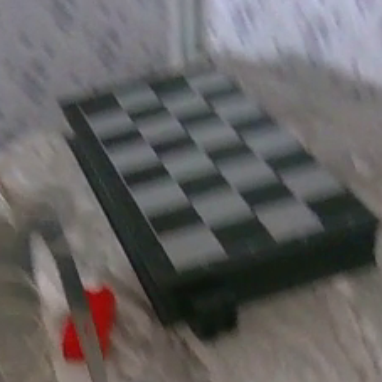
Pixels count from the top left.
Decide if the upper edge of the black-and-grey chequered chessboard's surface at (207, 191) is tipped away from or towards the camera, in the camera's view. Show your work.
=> Normal (right, down, forward): [-0.07, -0.86, -0.51]
Result: away
